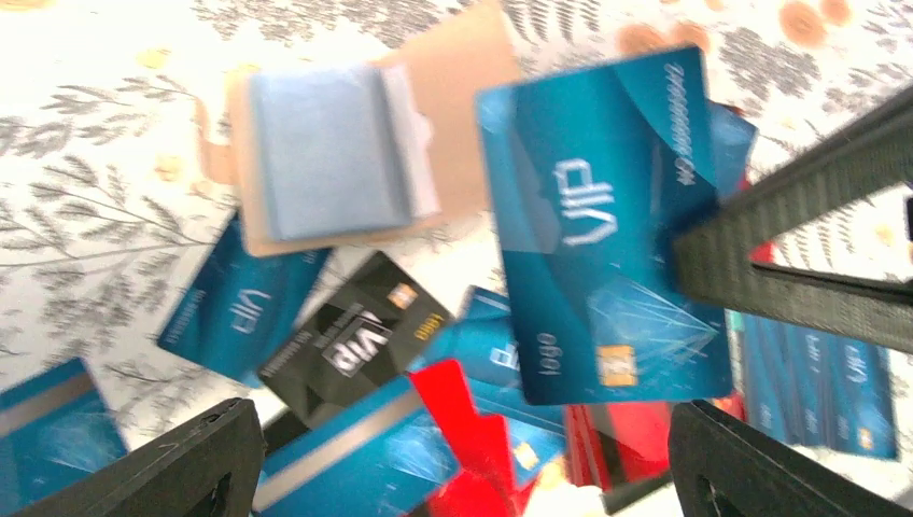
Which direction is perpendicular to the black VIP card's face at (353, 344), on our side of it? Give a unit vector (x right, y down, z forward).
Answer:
(0.16, -0.28, -0.95)
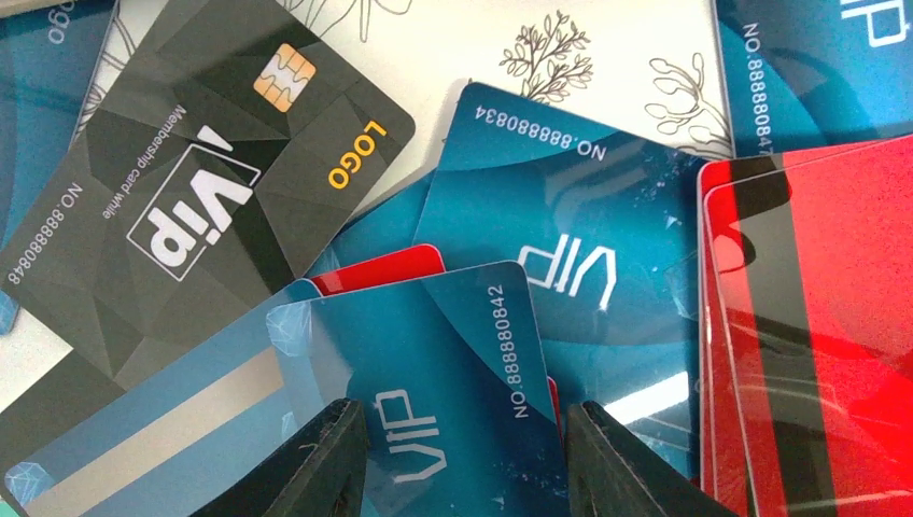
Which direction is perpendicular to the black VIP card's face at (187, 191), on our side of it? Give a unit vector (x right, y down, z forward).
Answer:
(-0.05, 0.06, -1.00)
